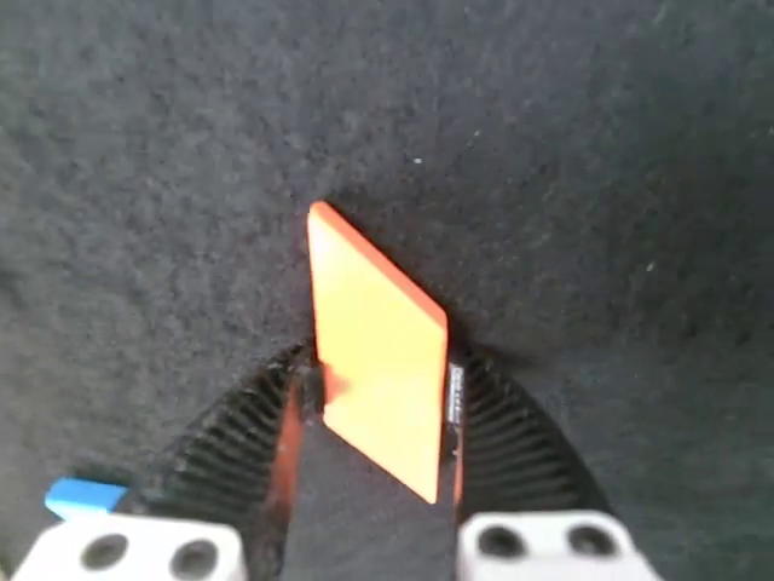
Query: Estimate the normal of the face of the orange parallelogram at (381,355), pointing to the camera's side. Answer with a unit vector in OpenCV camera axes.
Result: x=-0.17, y=0.51, z=-0.85
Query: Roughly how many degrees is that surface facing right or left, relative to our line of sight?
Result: 13 degrees left
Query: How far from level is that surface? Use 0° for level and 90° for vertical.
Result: 7 degrees
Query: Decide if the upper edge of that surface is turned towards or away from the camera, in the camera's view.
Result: towards
